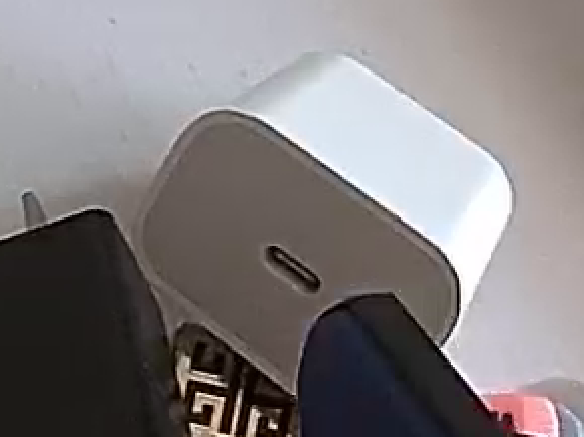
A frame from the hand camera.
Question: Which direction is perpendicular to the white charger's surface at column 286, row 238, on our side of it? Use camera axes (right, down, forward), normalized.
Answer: (-0.29, 0.31, -0.91)

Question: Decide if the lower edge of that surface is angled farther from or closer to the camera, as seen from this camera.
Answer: Farther.

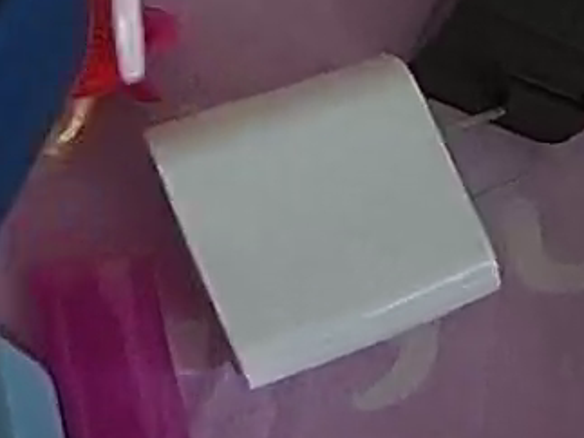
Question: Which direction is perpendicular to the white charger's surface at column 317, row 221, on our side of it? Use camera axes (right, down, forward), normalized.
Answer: (0.15, -0.07, -0.99)

